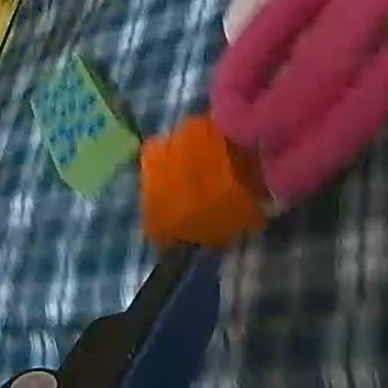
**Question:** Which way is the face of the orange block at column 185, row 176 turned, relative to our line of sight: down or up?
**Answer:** Up.

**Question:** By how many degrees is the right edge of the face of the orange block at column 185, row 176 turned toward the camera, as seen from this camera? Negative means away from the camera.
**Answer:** 39

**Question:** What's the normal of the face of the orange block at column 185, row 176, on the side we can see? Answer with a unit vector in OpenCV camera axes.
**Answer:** [-0.57, -0.34, -0.75]

